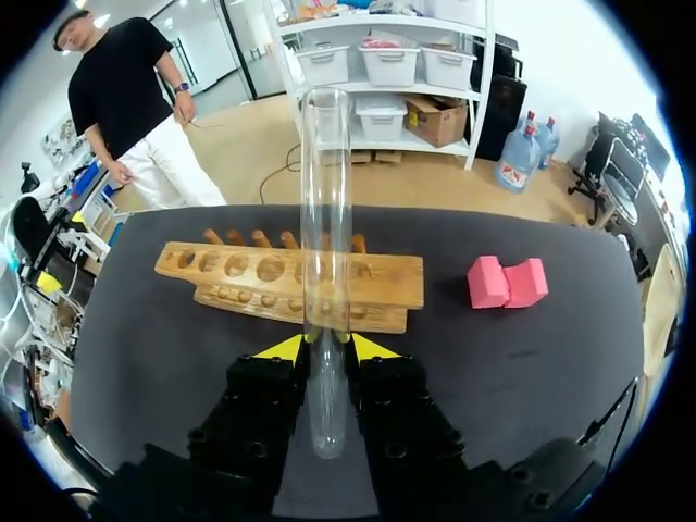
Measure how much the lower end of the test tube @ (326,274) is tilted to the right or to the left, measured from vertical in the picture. to the right by 1 deg
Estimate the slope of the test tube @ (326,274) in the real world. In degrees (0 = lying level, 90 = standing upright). 33 deg
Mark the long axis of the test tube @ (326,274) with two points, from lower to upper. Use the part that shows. (330,458) and (325,88)
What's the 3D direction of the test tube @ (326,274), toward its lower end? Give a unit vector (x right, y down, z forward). x=0.00, y=1.00, z=0.07
